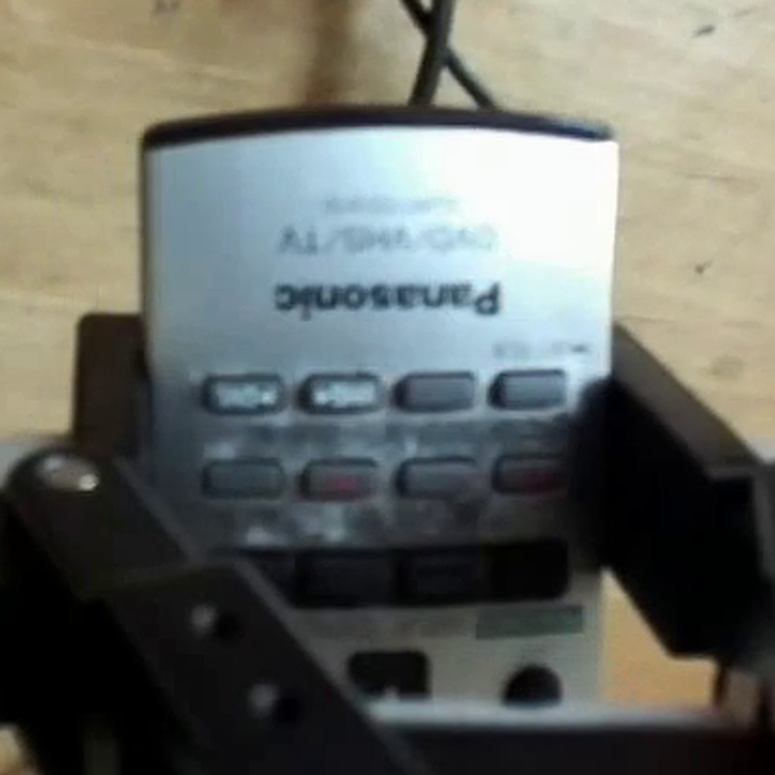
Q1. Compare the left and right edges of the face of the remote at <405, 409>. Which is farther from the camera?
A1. right

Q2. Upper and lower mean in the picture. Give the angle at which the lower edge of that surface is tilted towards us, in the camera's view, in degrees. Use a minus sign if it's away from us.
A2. -8

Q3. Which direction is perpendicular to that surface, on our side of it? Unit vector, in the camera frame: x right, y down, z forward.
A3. x=0.25, y=0.13, z=-0.96

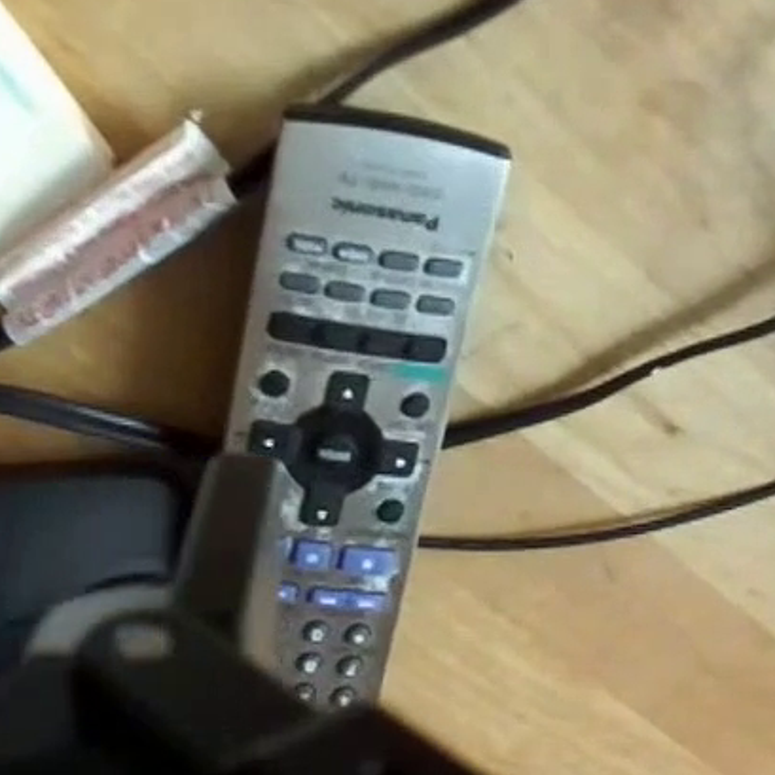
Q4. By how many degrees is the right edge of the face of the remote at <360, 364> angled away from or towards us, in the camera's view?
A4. away by 2°

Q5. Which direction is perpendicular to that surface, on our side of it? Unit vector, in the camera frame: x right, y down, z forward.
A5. x=0.05, y=0.36, z=-0.93

